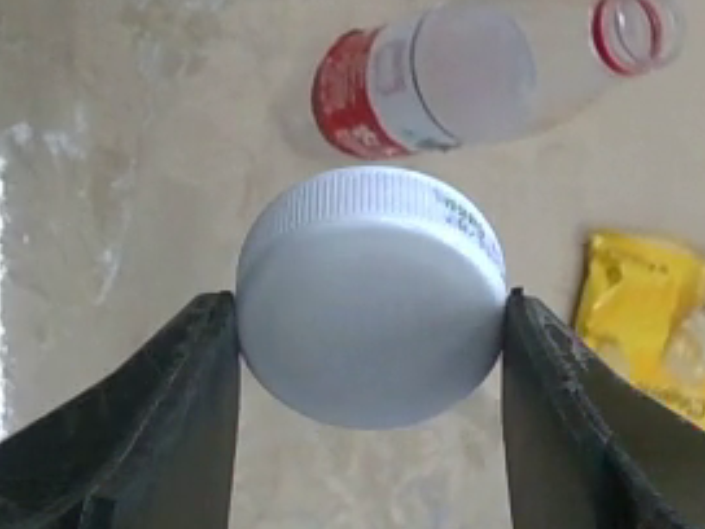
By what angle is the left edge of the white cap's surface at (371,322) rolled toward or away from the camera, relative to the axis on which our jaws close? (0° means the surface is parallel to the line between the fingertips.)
0 degrees
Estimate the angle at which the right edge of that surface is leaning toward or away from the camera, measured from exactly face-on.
0 degrees
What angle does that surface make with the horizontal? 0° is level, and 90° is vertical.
43 degrees
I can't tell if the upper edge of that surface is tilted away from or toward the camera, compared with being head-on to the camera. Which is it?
Toward
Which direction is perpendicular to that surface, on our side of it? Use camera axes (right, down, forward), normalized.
x=-0.02, y=0.50, z=-0.87
